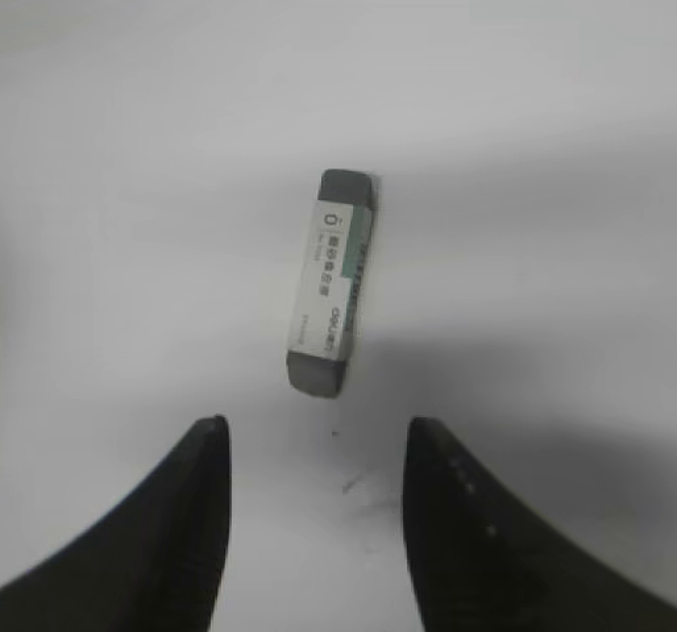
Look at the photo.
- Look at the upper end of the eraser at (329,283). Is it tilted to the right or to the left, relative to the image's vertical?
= right
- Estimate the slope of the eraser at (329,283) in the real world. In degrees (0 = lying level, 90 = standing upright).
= 0 deg
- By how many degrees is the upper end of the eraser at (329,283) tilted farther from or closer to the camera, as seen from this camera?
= 4 deg farther
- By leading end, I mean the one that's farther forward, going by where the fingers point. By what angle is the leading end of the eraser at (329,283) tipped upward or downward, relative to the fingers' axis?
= 67 deg up
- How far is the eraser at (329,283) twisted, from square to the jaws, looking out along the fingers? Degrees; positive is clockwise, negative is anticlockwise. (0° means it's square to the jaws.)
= 12
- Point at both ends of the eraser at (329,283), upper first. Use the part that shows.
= (352,171) and (307,394)
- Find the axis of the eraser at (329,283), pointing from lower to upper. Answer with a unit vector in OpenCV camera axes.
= x=0.20, y=-0.98, z=0.01
